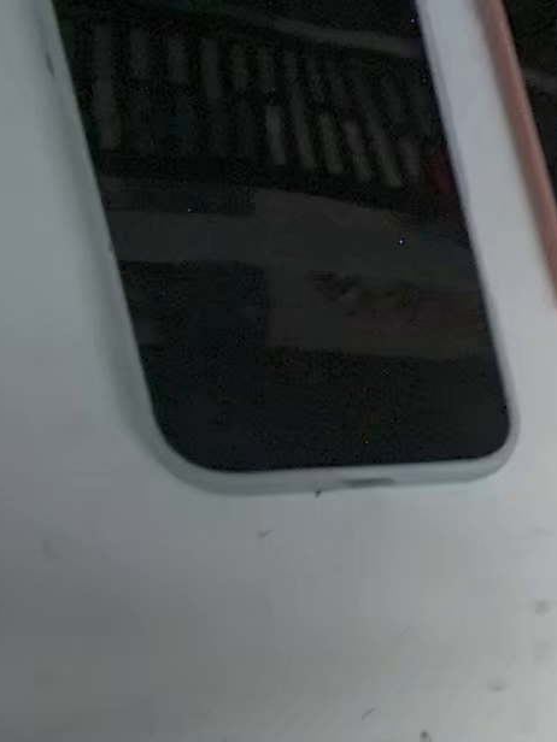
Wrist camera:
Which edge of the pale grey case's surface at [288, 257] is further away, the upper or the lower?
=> the upper edge
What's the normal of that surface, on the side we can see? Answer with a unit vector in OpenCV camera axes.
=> (0.02, -0.41, -0.91)
